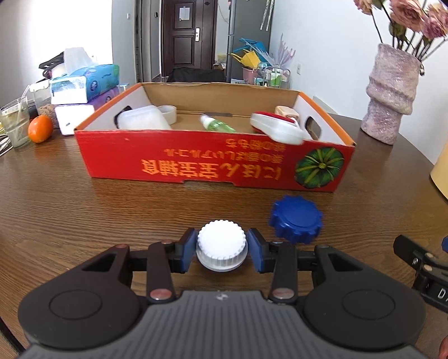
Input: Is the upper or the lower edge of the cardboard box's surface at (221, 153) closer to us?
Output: The upper edge.
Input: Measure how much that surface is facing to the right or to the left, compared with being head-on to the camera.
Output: 2° to the left.
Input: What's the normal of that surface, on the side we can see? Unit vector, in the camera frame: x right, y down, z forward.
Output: (-0.02, 0.67, -0.74)
